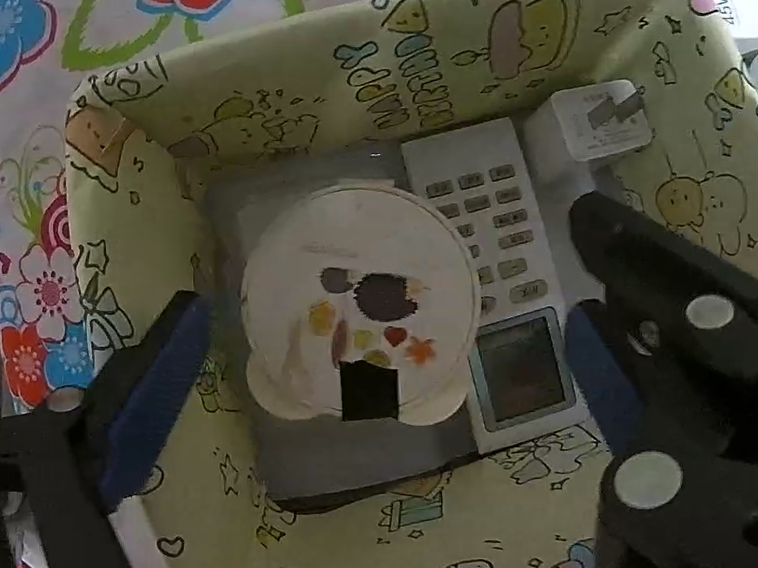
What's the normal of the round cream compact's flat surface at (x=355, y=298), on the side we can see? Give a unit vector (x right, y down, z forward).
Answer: [0.03, -0.02, -1.00]
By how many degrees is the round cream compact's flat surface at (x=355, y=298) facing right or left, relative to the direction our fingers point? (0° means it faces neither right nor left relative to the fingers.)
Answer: 2 deg right.
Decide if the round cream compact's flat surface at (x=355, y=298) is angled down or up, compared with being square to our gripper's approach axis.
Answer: Up.
